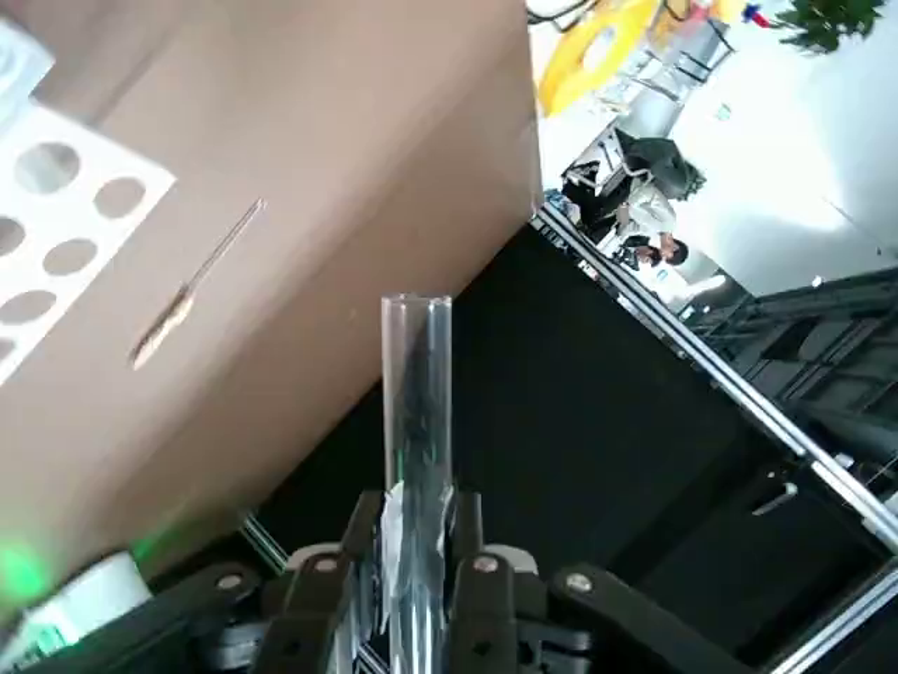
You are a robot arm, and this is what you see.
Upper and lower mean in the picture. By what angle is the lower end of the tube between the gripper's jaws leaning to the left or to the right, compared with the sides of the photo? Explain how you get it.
Ends: lower column 415, row 673; upper column 420, row 295
Result: 1 degree left.

